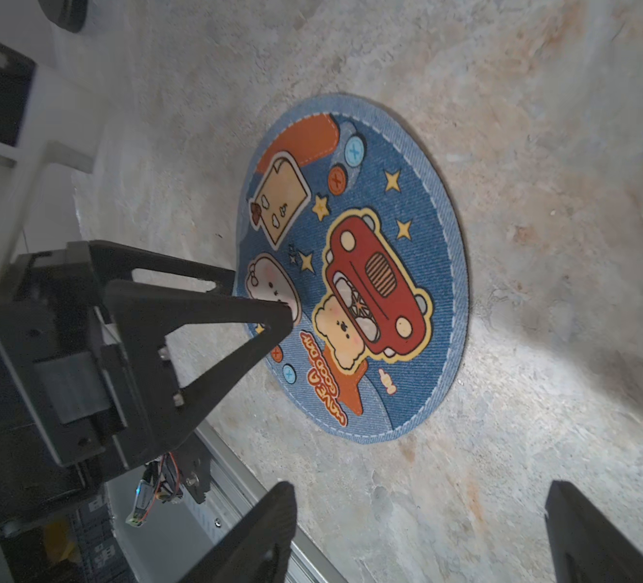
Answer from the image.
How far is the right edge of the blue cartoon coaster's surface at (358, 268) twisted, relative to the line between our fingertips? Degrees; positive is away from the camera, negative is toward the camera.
-33
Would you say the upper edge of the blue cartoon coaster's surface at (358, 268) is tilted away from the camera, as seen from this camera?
No
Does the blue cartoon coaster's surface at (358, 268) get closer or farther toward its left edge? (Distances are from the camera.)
Farther
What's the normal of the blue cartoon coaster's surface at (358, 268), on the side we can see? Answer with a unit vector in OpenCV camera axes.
[-0.76, 0.17, -0.62]
